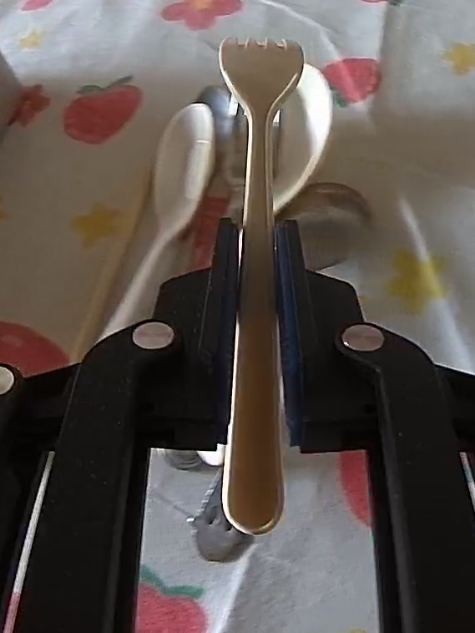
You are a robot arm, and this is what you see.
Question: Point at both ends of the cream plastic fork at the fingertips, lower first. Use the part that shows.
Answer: (253, 534) and (263, 39)

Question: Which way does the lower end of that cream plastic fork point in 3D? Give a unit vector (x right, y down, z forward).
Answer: (-0.04, 0.91, -0.42)

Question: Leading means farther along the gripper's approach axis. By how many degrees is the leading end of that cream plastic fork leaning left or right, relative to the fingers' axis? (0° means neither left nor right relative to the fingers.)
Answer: Right by 1°.

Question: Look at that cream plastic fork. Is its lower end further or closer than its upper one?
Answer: Closer.

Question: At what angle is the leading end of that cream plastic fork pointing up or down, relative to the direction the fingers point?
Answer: Up by 27°.

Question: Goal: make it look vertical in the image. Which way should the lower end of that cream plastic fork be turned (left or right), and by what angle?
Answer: Turn it right by 1°.

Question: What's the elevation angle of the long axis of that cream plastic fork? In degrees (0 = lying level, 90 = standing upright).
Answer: 4°.

